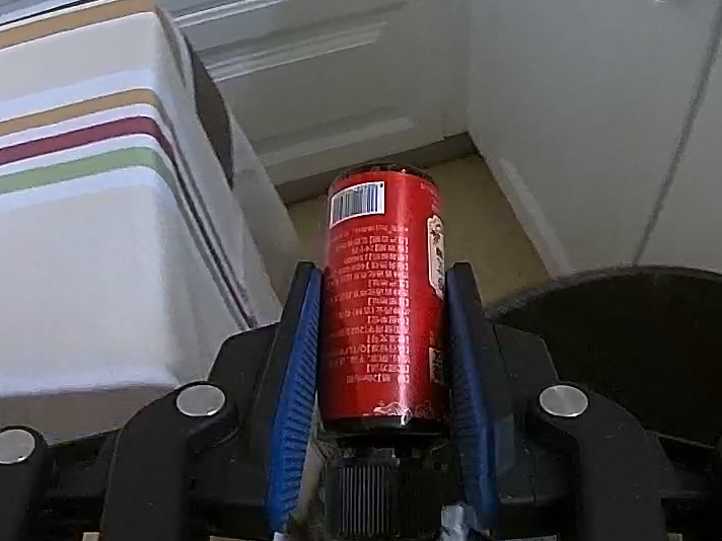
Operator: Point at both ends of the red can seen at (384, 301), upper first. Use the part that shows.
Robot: (385, 166) and (382, 434)
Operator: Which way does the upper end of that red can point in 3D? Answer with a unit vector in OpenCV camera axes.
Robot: x=0.03, y=-0.93, z=0.37
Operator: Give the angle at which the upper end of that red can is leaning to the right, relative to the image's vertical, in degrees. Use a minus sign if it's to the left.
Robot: 1
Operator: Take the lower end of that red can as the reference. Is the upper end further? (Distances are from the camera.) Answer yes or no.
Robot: yes
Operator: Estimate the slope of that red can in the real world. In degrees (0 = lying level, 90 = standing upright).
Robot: 12 deg
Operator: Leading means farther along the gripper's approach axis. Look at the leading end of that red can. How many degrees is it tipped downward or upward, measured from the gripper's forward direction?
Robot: upward by 41 deg
